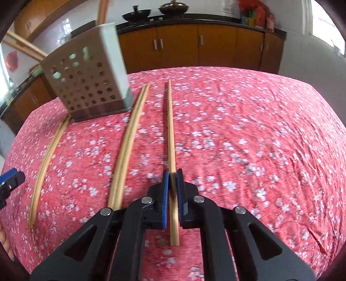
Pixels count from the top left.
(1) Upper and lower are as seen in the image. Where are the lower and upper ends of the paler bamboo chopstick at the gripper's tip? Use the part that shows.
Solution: (175,245) and (168,79)
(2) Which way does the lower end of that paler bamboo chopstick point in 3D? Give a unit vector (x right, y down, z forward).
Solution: [0.04, 0.78, -0.63]
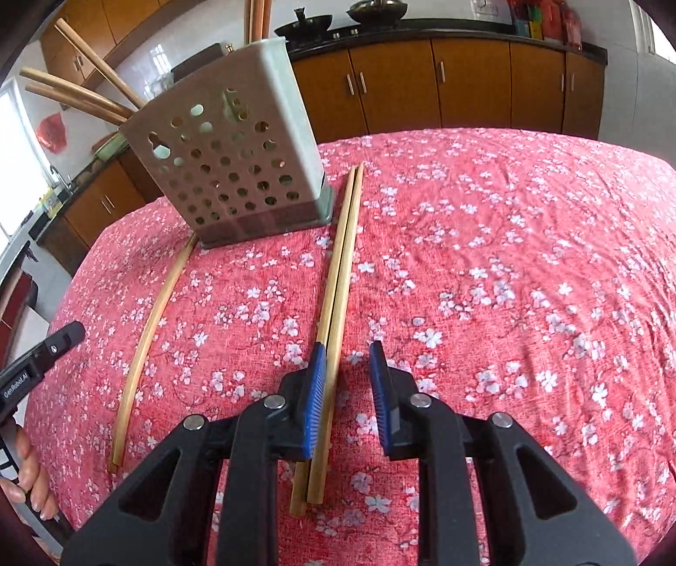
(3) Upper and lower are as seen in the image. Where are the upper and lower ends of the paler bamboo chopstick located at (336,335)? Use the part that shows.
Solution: (360,163) and (314,504)
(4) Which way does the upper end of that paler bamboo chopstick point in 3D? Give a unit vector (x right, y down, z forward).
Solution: [0.12, -0.80, 0.59]
